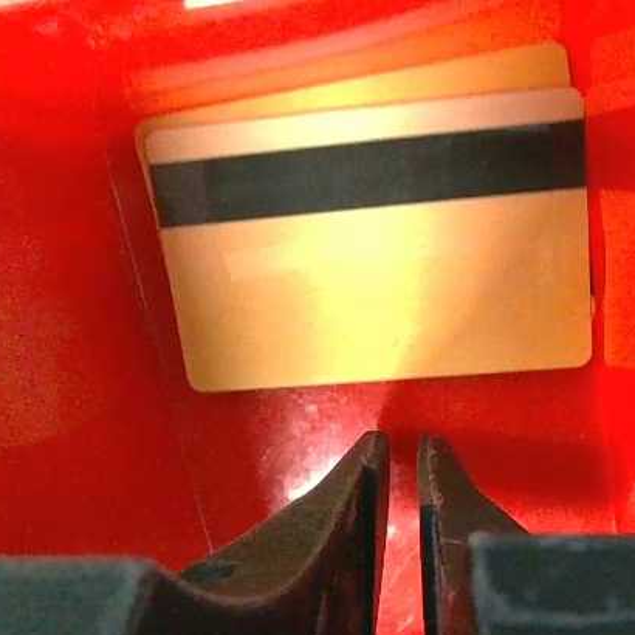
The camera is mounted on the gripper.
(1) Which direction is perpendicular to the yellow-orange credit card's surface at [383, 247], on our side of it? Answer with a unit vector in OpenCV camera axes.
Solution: (-0.22, 0.21, -0.95)
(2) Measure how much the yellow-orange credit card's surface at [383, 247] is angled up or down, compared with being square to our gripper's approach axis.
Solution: up by 33 degrees
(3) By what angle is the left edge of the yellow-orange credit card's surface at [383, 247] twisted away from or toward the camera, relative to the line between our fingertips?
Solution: away from the camera by 3 degrees
